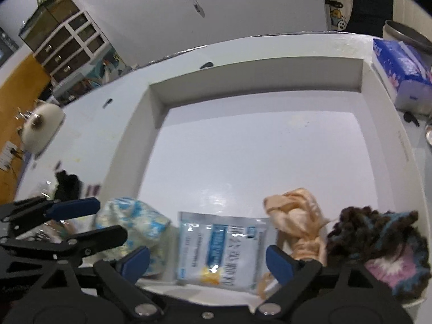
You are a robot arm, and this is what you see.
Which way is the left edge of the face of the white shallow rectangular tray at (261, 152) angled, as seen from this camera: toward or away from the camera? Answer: away
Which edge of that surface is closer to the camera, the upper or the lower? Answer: the lower edge
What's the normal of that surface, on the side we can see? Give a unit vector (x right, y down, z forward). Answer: x=-0.33, y=-0.52, z=-0.79
